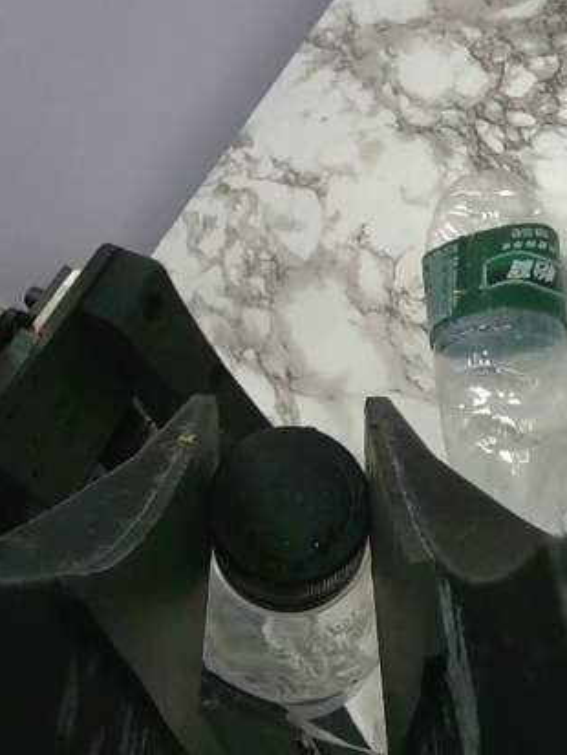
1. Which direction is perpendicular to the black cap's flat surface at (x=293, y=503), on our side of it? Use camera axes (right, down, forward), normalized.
(-0.08, -0.49, -0.87)
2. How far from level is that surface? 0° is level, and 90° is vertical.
38 deg
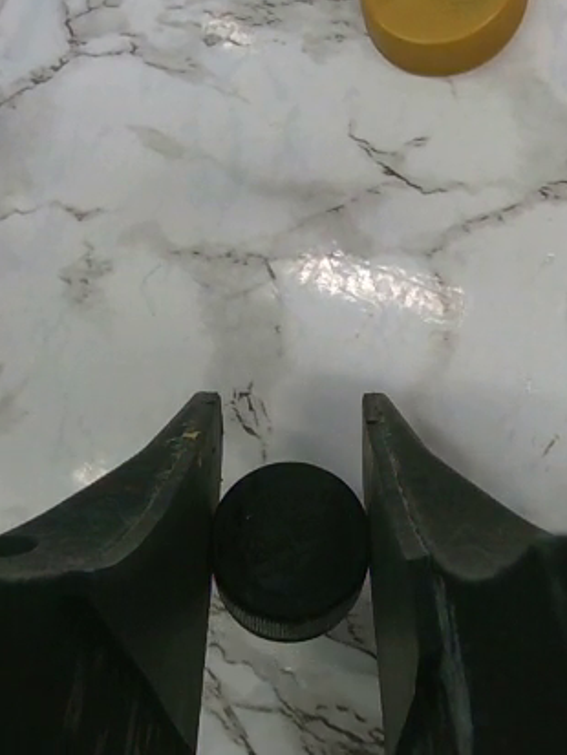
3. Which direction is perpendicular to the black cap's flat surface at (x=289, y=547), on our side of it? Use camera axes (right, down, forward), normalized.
(0.03, -0.44, -0.90)
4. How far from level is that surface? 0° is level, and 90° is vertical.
30 deg
